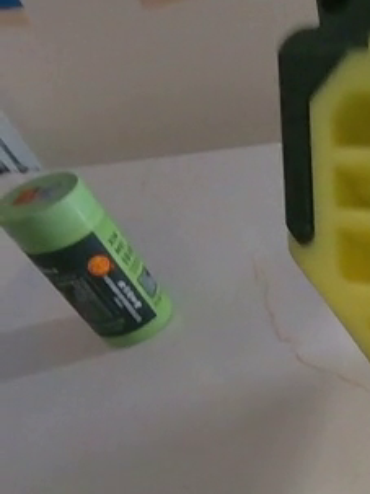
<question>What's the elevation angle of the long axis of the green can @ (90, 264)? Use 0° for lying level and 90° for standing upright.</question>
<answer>90°</answer>
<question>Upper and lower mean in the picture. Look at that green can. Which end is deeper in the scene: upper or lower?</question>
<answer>lower</answer>
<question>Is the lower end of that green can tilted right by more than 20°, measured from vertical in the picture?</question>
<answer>yes</answer>
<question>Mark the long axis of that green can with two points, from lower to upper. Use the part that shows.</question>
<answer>(148, 337) and (24, 183)</answer>
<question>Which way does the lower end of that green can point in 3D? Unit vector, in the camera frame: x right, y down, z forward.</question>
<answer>[0.44, 0.77, 0.47]</answer>
